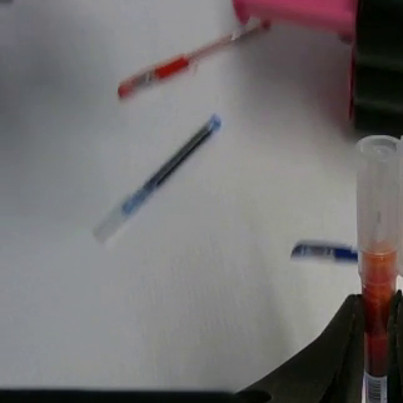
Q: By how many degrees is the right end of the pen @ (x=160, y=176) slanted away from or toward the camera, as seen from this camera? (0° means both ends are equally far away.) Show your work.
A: Ends: right (x=220, y=118); left (x=96, y=239)
Axis, left to right (right, down, forward): (0.68, -0.73, 0.00)
Result: 1° toward the camera
